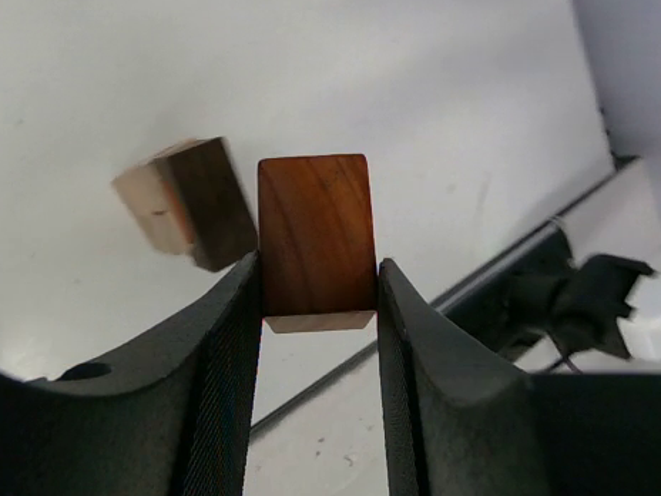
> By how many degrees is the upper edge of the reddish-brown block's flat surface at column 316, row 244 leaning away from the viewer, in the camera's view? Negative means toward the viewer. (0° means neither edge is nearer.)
7
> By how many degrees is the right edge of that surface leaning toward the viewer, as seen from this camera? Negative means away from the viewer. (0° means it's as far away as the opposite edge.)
0
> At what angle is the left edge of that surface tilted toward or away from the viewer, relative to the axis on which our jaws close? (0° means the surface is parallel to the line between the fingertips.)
Toward by 3°
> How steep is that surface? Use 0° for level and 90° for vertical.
31°
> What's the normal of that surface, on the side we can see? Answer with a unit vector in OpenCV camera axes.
x=0.03, y=-0.11, z=-0.99
